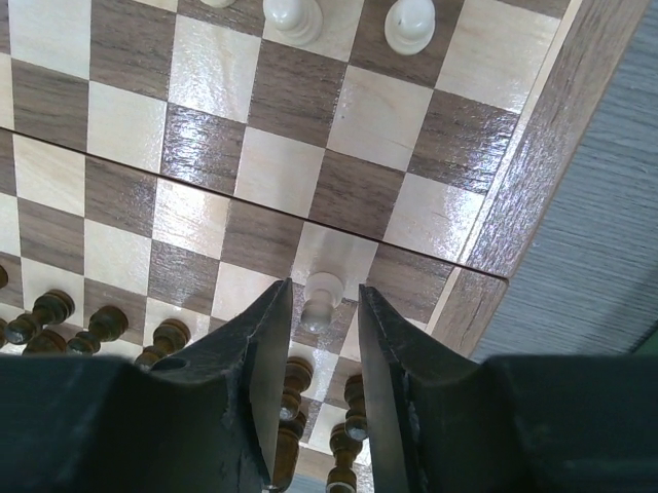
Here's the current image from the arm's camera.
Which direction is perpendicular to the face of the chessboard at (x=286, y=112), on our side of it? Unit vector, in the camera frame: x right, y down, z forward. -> [-0.12, 0.37, -0.92]
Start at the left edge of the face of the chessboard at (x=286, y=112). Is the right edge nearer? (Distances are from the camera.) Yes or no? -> yes
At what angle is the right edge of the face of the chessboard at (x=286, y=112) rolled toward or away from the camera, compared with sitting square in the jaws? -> 7° toward
